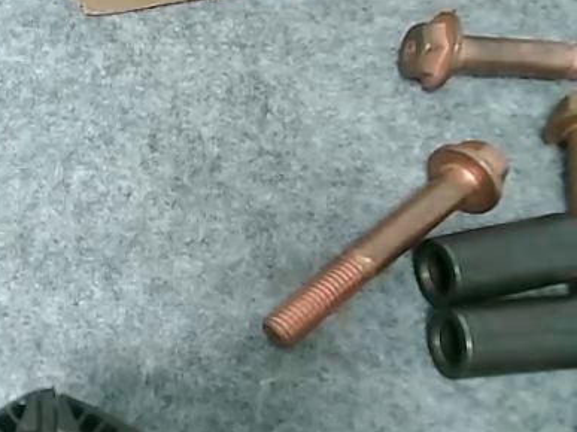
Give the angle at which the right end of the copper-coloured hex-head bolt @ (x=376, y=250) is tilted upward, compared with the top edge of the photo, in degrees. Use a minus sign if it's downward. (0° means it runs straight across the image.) 39
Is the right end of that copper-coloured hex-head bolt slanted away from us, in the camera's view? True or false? True.
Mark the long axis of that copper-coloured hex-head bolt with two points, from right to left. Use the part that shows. (x=498, y=151) and (x=268, y=337)
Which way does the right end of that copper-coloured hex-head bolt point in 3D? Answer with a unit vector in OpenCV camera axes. (0.71, -0.57, 0.43)
